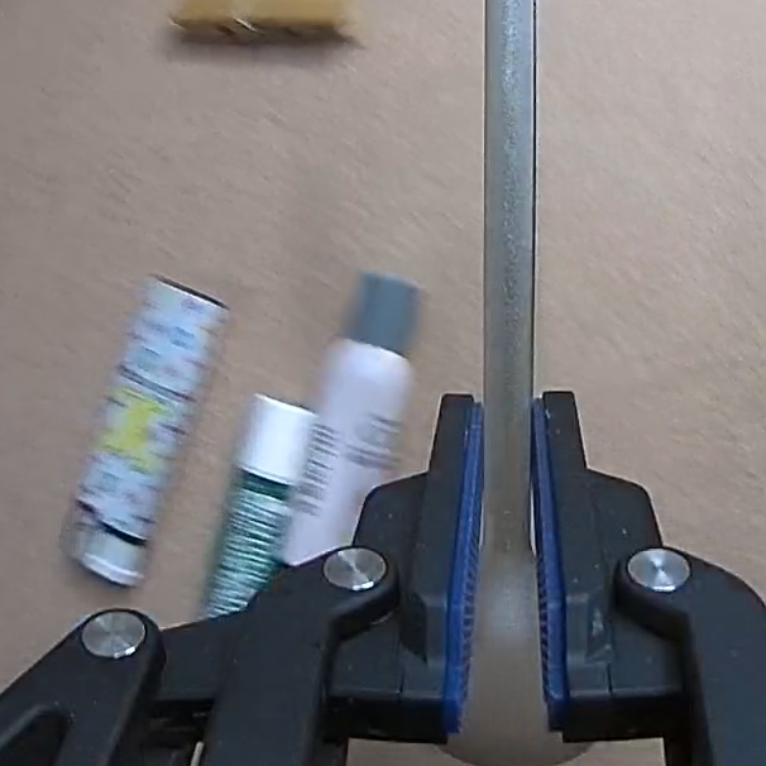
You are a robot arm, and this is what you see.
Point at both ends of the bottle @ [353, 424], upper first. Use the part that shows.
[395, 277] and [314, 570]
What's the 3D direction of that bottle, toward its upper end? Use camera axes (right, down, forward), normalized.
[0.27, -0.95, 0.13]
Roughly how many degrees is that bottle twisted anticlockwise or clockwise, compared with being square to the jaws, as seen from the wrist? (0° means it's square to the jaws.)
Clockwise by 16 deg.
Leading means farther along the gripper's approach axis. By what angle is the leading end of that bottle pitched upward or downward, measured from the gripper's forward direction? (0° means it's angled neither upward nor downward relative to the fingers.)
Up by 53 deg.
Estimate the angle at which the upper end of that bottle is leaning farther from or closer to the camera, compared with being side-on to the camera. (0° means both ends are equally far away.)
Farther by 4 deg.
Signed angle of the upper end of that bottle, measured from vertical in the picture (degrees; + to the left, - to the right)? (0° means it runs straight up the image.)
-15
